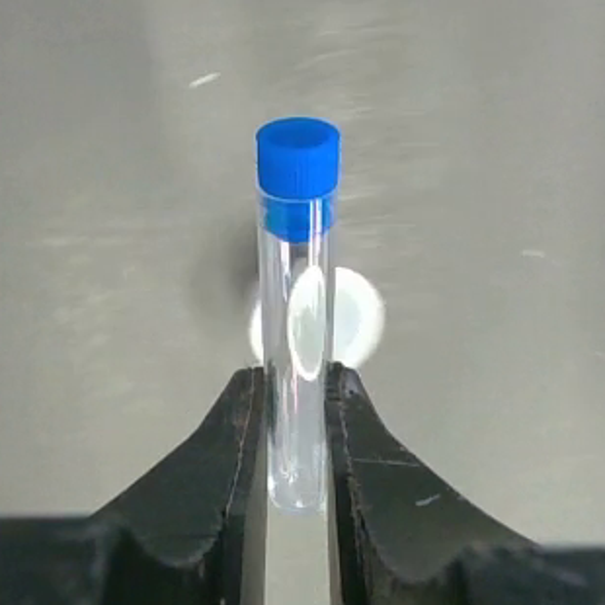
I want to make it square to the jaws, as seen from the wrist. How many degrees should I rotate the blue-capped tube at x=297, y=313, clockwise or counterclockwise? turn it 1° counterclockwise
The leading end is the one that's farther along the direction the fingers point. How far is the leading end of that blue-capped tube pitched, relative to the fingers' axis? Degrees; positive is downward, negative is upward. -74
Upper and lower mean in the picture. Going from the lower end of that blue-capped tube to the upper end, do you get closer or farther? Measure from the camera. closer
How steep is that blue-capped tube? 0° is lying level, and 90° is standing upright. 14°
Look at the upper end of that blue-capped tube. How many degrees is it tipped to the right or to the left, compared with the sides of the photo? 0°
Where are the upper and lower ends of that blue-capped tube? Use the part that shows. x=297, y=118 and x=298, y=512
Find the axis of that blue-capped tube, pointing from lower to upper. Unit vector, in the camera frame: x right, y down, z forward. (0.00, -0.82, -0.57)
